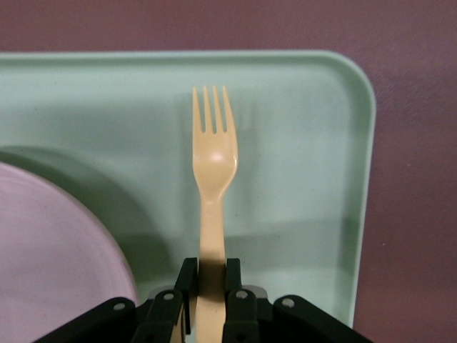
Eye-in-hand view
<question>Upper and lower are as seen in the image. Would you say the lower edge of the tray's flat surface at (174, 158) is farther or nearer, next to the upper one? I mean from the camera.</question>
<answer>Farther.</answer>
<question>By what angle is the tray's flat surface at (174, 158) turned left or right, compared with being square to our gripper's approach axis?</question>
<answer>Left by 1 degree.</answer>
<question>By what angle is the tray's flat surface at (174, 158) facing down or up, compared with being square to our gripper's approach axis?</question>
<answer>Down by 6 degrees.</answer>
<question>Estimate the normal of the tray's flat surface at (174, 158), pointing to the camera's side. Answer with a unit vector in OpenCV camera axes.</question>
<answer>[-0.01, 0.21, -0.98]</answer>
